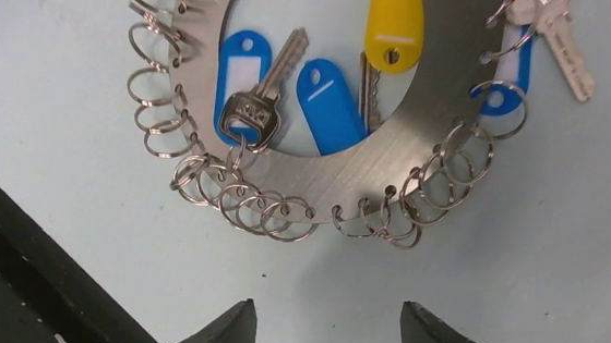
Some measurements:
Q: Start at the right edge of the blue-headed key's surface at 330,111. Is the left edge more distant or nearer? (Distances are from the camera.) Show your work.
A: Normal (right, down, forward): (-0.40, 0.07, -0.92)
Result: More distant
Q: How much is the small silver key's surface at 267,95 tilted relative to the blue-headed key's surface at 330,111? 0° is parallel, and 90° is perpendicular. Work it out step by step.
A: Normal (right, down, forward): (-0.28, -0.20, -0.94)
Other normal: (-0.40, 0.07, -0.92)
Result: 17°
